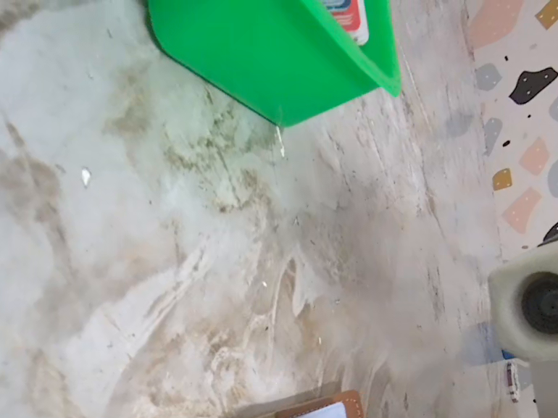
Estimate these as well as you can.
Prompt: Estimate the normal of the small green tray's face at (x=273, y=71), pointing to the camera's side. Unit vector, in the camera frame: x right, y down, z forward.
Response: x=0.04, y=0.97, z=-0.25

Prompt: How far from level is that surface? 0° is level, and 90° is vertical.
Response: 79°

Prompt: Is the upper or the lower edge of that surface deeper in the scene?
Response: The lower edge

